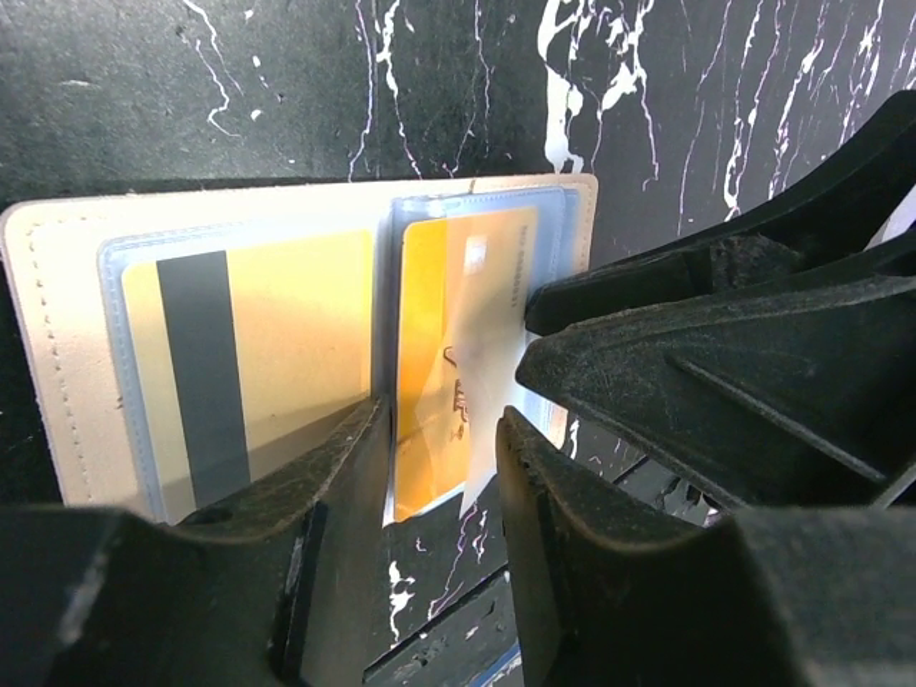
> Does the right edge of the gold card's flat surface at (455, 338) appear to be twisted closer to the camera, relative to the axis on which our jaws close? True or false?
False
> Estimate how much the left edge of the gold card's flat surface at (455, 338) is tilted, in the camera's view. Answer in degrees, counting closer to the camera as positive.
51
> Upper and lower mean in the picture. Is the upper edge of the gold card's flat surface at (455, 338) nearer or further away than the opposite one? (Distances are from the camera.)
Nearer
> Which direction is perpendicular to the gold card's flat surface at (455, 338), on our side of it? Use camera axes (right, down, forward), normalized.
(0.74, 0.29, -0.60)
